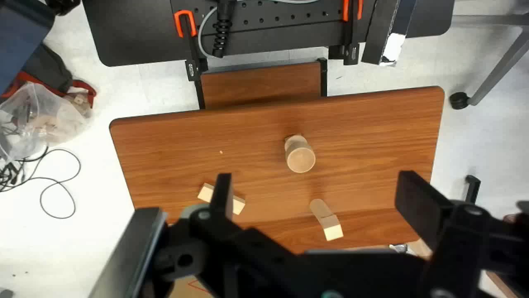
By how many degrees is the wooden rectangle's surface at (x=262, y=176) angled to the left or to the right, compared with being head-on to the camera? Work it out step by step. Normal (right, down, forward): [0.05, 0.45, -0.89]
Result: right by 3°
